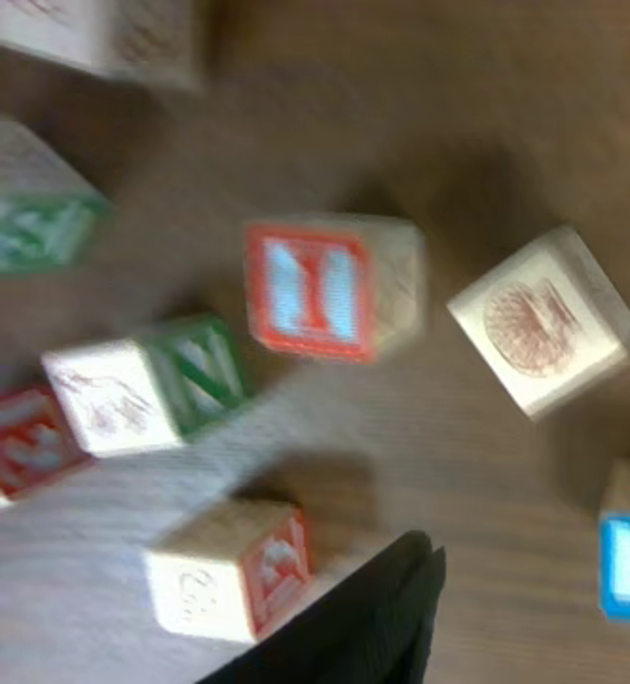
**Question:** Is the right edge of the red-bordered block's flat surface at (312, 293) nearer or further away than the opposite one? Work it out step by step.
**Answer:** Normal (right, down, forward): x=-0.54, y=0.28, z=-0.80
Result: Nearer

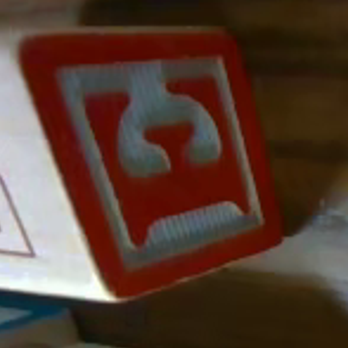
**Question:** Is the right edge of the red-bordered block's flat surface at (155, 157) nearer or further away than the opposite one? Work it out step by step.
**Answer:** Normal (right, down, forward): x=0.64, y=-0.01, z=-0.77
Result: Further away

